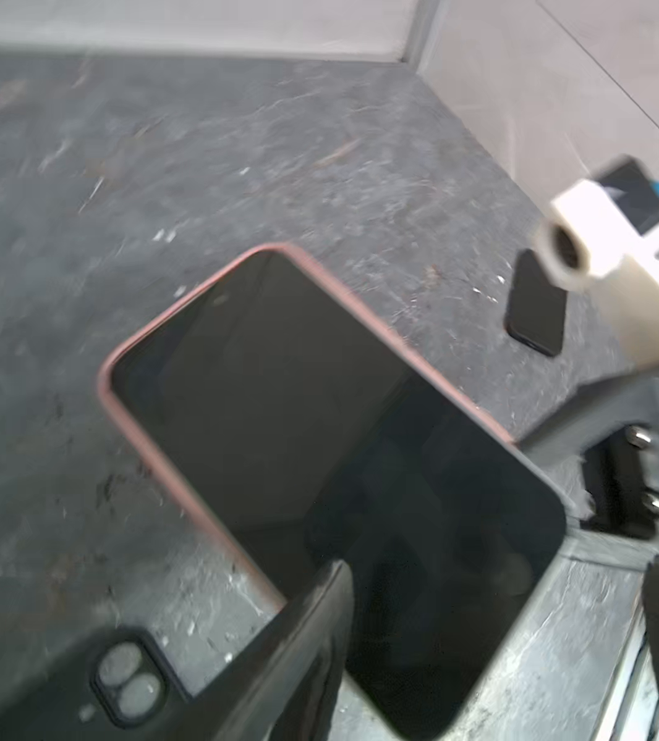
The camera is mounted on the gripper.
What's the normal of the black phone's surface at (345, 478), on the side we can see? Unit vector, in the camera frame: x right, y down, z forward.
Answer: (-0.34, -0.34, -0.87)
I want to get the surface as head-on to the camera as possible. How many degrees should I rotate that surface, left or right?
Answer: Turn it right by 19 deg.
